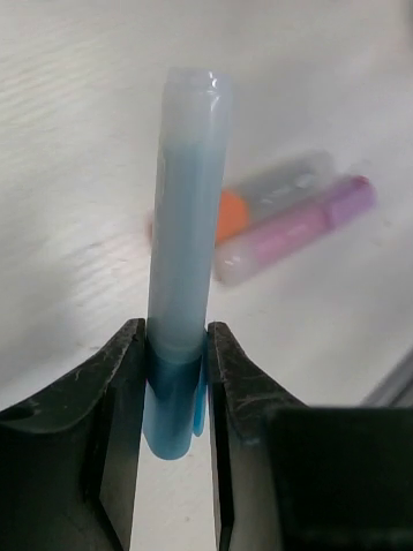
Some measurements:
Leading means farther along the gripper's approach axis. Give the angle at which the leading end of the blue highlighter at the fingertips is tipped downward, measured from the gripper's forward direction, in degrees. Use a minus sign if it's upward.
-61
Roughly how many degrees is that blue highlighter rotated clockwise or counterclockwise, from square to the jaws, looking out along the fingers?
5° CW
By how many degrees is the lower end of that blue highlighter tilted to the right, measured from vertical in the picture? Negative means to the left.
-4
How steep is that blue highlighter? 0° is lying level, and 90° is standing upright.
17°
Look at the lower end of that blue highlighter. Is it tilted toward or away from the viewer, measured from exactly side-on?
Away
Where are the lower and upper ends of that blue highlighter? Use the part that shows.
(170, 459) and (196, 69)
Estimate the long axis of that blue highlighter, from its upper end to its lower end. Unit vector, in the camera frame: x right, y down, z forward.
(-0.08, 0.93, 0.36)
